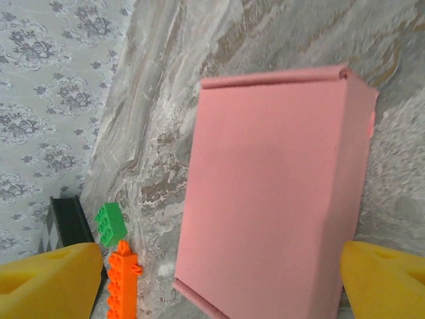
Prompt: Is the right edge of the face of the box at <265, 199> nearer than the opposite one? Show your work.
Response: Normal (right, down, forward): x=-0.70, y=-0.06, z=-0.71
Result: Yes.

